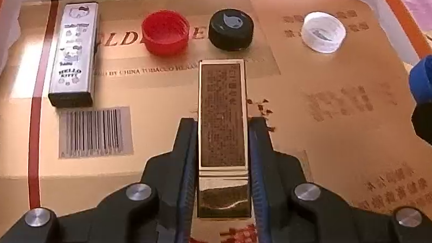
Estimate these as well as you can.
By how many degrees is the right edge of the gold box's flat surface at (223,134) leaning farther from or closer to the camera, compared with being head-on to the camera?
Farther from the camera by 4 degrees.

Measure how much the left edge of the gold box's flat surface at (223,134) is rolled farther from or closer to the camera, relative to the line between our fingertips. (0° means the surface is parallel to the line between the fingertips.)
Closer to the camera by 3 degrees.

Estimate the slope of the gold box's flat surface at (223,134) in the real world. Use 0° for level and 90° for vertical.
11 degrees.

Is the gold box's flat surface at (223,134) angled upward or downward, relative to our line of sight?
Upward.

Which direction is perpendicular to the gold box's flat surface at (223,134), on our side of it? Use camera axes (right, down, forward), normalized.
[0.04, -0.30, -0.95]

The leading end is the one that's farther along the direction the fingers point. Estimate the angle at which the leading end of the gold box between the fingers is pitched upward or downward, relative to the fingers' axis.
Upward by 44 degrees.

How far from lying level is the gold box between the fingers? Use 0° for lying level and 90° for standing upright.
10 degrees.

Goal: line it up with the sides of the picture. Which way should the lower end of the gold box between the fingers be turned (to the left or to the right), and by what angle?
Turn it to the left by 2 degrees.

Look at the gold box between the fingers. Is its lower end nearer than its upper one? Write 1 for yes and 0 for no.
1

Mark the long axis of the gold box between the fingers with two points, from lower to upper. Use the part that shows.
(226,219) and (219,59)

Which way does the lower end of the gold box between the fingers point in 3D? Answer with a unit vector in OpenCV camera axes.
[0.03, 0.96, -0.29]

